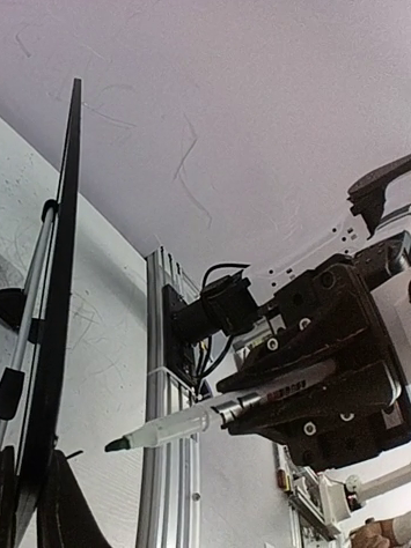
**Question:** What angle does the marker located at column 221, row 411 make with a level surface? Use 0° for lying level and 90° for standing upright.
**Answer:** 30°.

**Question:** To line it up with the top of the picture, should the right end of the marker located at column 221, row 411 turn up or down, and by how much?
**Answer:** Turn it 20° down.

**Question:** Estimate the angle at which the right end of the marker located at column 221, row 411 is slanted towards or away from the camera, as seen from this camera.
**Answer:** 44° away from the camera.

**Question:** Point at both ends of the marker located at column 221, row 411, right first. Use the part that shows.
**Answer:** column 334, row 363 and column 104, row 447

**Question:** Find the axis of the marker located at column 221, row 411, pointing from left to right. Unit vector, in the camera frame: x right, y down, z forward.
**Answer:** x=0.75, y=-0.08, z=0.66

